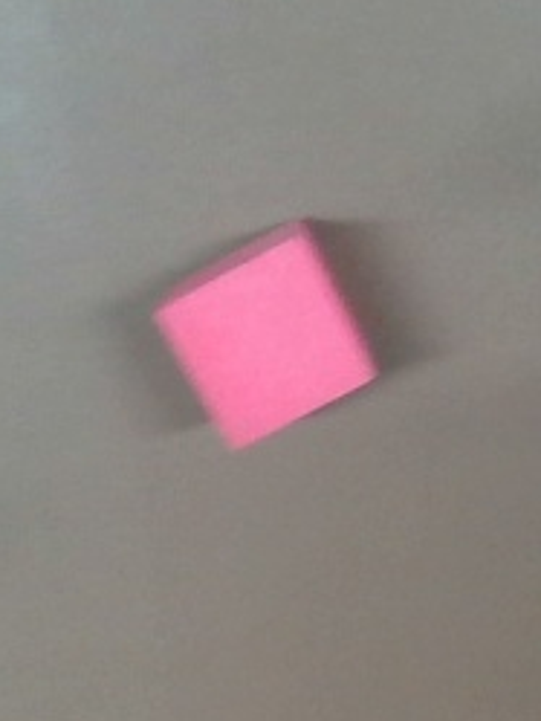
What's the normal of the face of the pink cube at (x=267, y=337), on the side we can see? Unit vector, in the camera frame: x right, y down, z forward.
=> x=-0.05, y=0.22, z=-0.98
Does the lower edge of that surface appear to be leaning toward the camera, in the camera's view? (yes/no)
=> No
